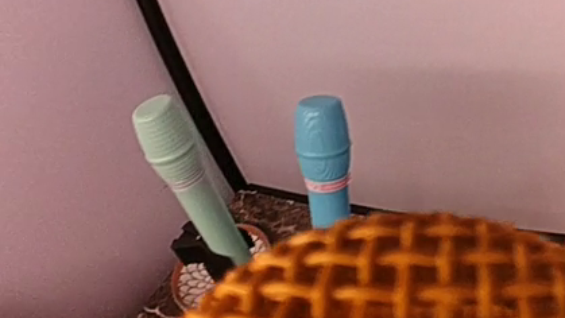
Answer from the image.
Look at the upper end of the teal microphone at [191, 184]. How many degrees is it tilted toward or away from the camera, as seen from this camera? 36° toward
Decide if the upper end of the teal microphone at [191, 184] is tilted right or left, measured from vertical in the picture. left
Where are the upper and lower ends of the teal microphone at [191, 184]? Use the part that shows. [148, 100] and [239, 266]
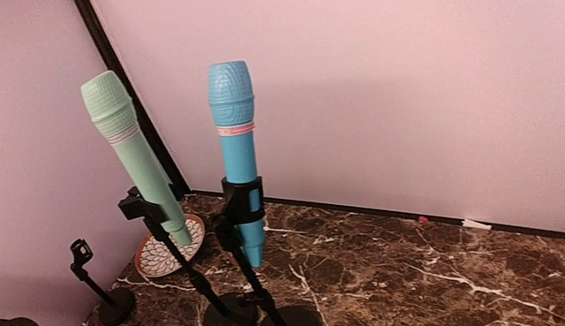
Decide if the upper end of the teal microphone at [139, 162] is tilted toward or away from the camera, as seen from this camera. toward
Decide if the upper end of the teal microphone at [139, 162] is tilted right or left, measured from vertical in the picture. left
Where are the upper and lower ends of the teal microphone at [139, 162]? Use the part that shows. [93, 78] and [190, 242]
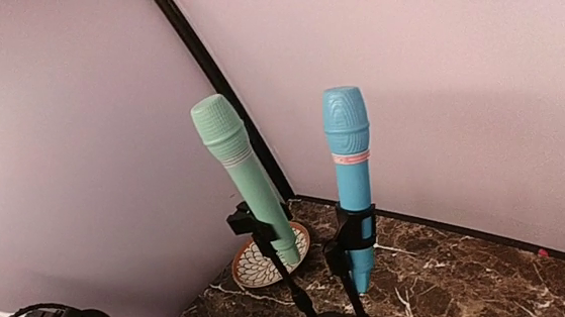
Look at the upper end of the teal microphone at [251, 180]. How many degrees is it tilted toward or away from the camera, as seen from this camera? 31° toward
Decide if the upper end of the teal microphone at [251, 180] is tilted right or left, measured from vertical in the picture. left
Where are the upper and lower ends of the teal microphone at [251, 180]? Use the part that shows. [201, 100] and [298, 262]
